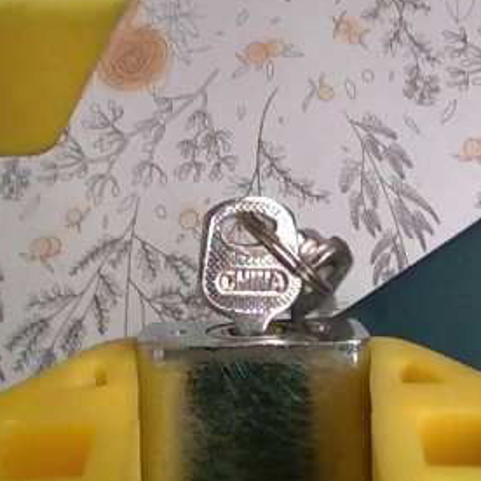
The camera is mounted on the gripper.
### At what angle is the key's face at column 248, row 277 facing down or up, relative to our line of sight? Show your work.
Normal (right, down, forward): [-0.07, -0.16, -0.98]
Result: 6 degrees up.

